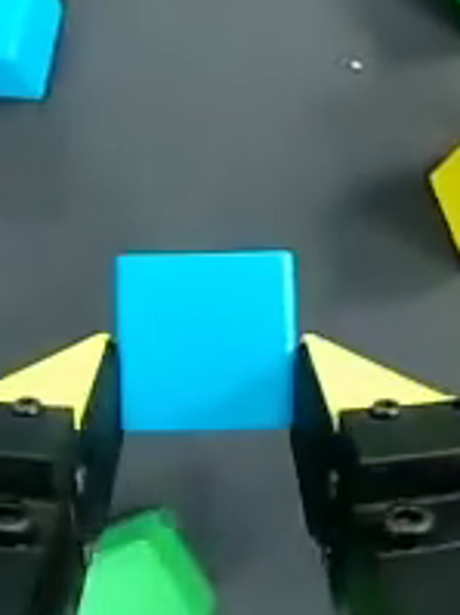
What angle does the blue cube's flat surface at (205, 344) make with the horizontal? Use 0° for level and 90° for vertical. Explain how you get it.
Normal (right, down, forward): (-0.01, 0.03, -1.00)
Up: (-0.01, -0.04, -1.00)
Result: 4°
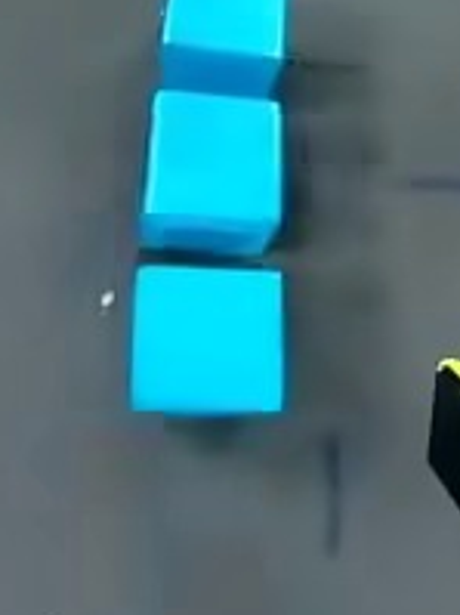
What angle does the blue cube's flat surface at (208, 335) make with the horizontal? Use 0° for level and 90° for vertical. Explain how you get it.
Normal (right, down, forward): (0.17, -0.20, -0.96)
Up: (0.14, -0.18, -0.97)
Result: 2°
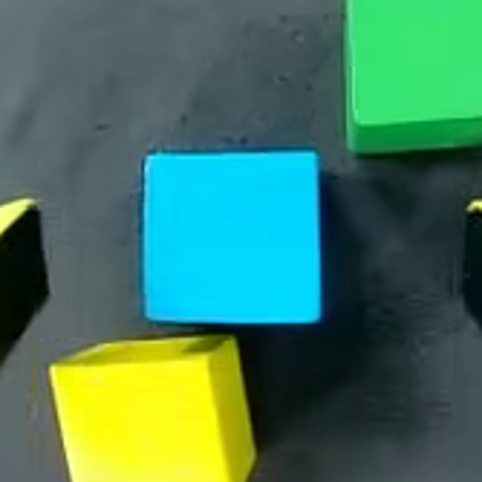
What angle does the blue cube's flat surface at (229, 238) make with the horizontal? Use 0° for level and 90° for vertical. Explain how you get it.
Normal (right, down, forward): (-0.16, -0.01, -0.99)
Up: (-0.16, 0.00, -0.99)
Result: 1°
